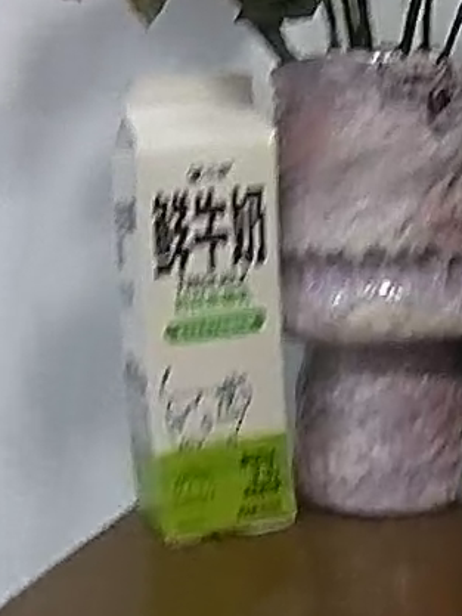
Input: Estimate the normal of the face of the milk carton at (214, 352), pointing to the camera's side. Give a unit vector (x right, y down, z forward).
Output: x=0.26, y=0.08, z=-0.96
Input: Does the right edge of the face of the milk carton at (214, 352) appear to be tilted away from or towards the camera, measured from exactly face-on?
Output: away
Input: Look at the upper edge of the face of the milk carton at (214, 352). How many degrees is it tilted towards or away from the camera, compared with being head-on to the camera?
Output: towards by 7 degrees
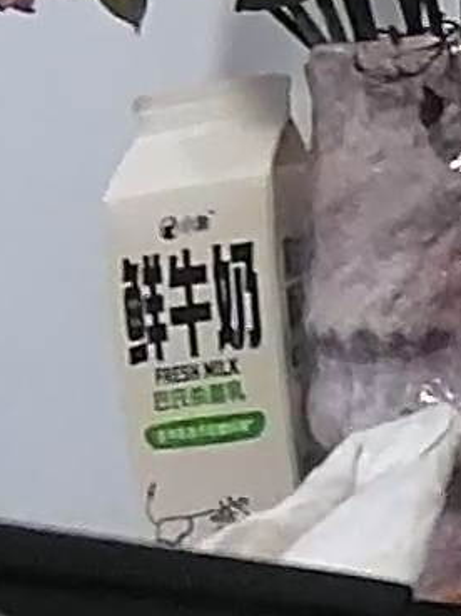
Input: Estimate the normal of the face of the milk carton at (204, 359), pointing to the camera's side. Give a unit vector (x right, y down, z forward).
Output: x=-0.30, y=0.11, z=-0.95
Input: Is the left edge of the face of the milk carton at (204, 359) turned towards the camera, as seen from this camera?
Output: no
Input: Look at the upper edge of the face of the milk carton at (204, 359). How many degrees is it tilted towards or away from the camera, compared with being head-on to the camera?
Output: towards by 9 degrees
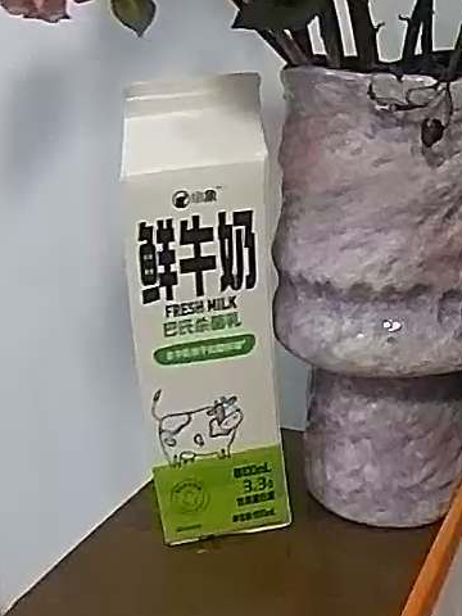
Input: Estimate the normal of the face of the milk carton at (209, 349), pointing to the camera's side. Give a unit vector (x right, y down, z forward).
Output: x=0.06, y=0.30, z=-0.95
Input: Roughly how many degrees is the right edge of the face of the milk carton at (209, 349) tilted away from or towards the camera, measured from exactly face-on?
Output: away by 2 degrees
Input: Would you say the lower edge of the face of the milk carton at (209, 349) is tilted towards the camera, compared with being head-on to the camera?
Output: no
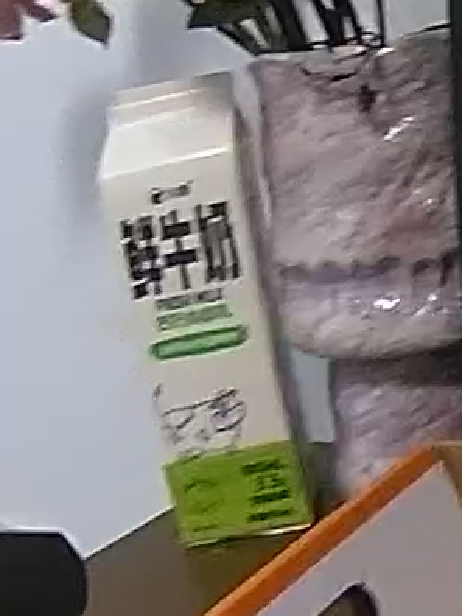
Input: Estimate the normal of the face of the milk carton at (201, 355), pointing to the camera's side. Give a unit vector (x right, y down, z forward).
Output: x=-0.16, y=0.22, z=-0.96
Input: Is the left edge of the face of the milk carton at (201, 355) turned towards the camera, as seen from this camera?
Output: no
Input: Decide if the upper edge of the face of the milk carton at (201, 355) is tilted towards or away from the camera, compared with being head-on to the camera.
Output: towards
